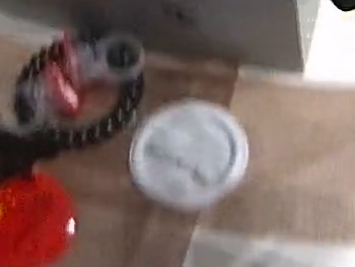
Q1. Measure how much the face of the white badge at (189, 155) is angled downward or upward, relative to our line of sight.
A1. 15 deg upward

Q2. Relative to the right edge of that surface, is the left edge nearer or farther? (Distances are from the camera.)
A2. Farther

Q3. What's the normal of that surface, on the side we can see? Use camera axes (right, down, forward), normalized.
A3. (-0.19, -0.28, -0.94)

